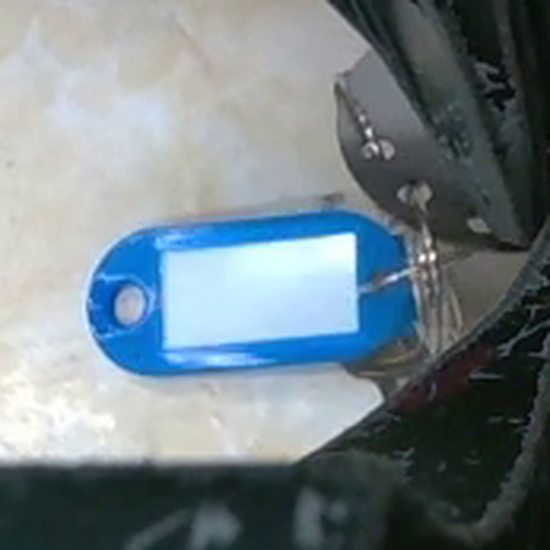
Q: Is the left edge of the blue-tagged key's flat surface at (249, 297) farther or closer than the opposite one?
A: Farther.
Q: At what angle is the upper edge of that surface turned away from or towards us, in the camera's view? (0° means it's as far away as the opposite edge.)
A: Away by 3°.
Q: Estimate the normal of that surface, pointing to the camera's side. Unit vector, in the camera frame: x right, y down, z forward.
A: [-0.21, -0.07, -0.98]
